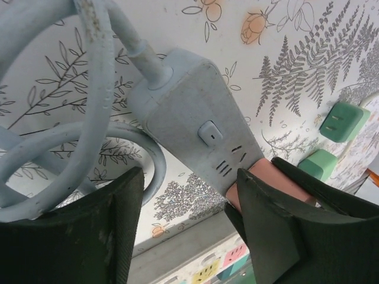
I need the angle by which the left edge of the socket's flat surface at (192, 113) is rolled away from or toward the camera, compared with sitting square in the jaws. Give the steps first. Normal (right, down, forward): [0.51, 0.54, -0.67]
Line between the fingertips: [1.00, 0.00, -0.01]
Result: toward the camera by 31 deg
